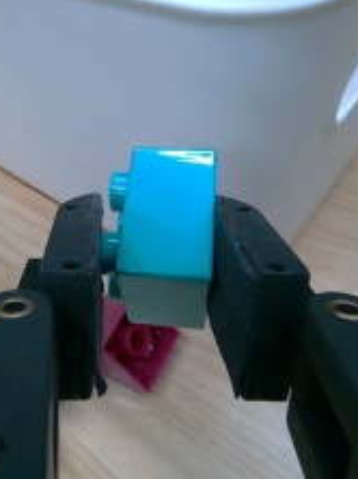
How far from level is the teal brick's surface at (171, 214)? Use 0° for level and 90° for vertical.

10 degrees

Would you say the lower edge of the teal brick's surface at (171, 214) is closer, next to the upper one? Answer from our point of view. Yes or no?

yes

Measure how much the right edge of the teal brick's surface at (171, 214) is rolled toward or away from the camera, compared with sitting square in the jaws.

toward the camera by 6 degrees

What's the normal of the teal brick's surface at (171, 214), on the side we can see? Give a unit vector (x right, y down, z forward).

[0.02, -0.46, -0.89]

